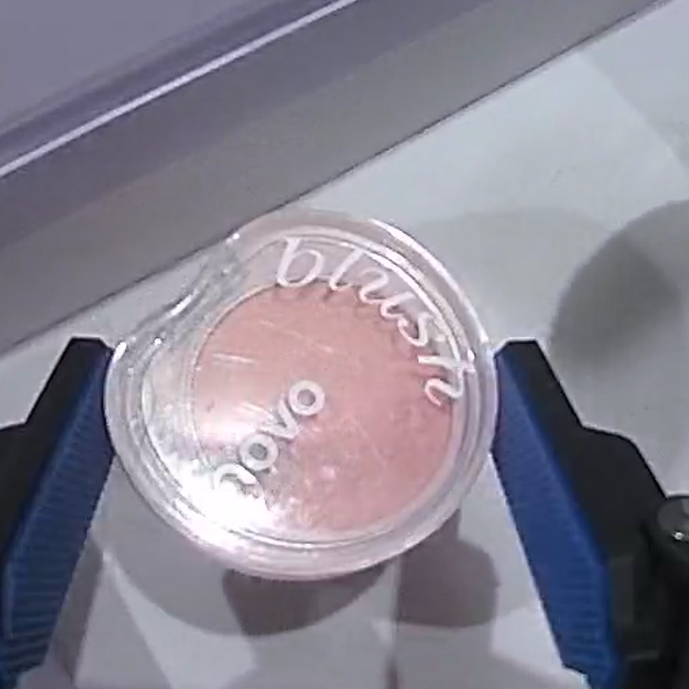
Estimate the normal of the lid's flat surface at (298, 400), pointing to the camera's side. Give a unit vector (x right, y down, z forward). (0.16, -0.27, -0.95)
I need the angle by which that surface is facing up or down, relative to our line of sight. up by 12 deg
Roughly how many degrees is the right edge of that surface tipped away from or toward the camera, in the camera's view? away by 6 deg
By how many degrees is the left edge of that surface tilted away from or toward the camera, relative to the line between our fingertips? toward by 6 deg
